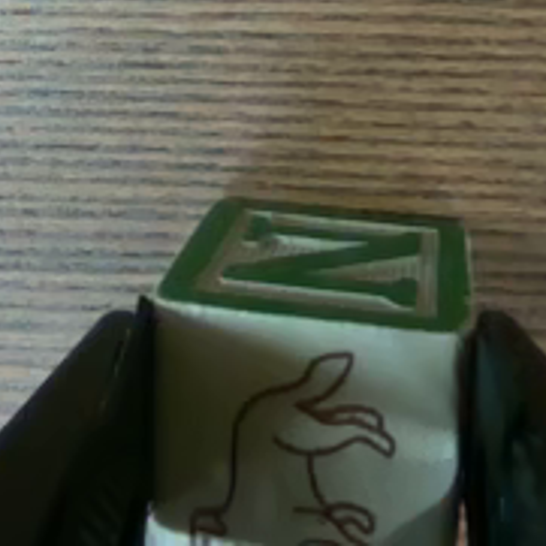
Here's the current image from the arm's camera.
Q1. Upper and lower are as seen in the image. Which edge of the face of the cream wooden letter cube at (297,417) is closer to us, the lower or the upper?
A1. Upper.

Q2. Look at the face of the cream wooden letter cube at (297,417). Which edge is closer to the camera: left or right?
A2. Right.

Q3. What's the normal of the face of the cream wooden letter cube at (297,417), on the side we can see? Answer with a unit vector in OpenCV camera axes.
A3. [-0.16, 0.37, -0.92]

